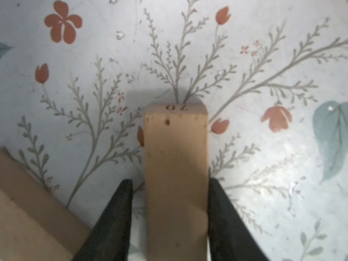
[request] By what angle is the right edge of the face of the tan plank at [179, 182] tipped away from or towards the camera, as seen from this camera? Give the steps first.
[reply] Normal (right, down, forward): [-0.01, 0.36, -0.93]
Result: 0 degrees
